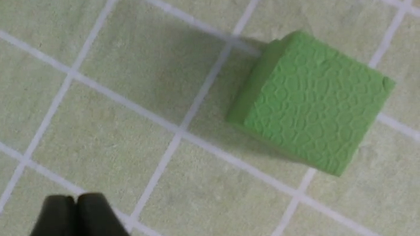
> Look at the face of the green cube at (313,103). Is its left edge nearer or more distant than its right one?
Nearer
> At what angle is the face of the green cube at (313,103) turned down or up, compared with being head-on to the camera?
Up by 1 deg
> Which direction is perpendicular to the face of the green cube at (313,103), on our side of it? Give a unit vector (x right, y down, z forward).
[0.14, 0.01, -0.99]
